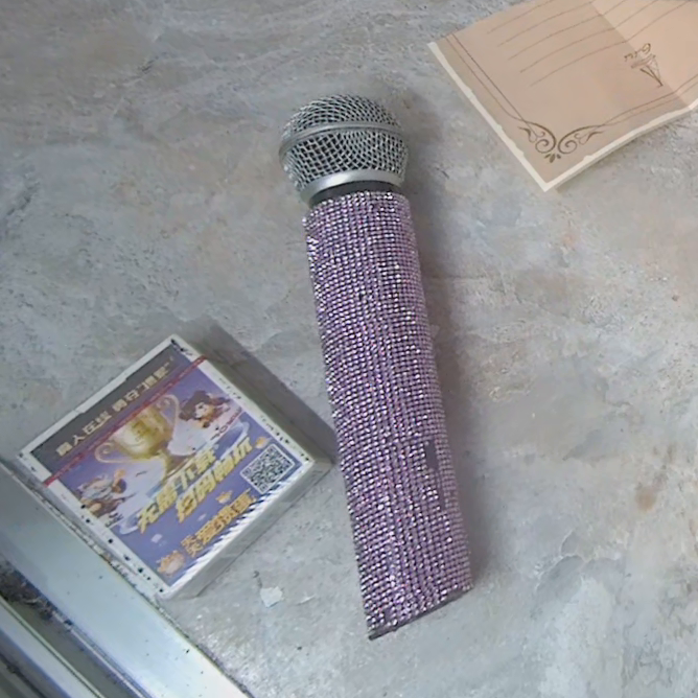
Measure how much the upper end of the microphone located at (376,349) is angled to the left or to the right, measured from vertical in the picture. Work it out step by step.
Ends: upper (337,95); lower (418,617)
Result: 9° to the left.
